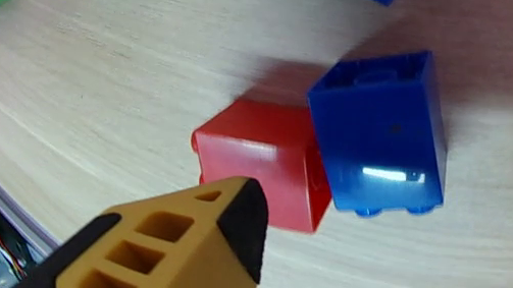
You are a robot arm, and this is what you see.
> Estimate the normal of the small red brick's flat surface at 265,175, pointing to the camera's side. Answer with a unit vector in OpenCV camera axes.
[-0.45, 0.38, -0.81]
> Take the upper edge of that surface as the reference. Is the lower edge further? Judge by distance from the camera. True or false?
true
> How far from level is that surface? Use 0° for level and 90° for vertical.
3 deg
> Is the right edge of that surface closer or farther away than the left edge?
closer
